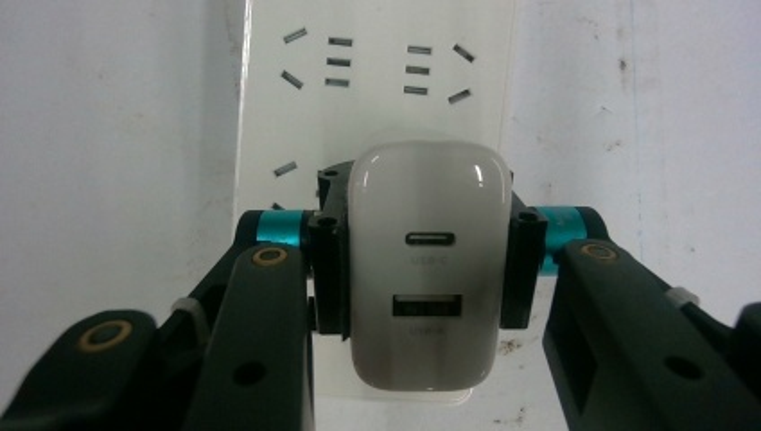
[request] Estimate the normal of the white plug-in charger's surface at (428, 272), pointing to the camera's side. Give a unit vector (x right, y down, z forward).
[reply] [-0.03, 0.22, -0.97]
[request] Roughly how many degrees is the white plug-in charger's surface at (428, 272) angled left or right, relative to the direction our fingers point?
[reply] 2 degrees left
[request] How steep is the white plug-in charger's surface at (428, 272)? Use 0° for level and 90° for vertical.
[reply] 8 degrees
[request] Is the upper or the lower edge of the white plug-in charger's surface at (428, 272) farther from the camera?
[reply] the lower edge
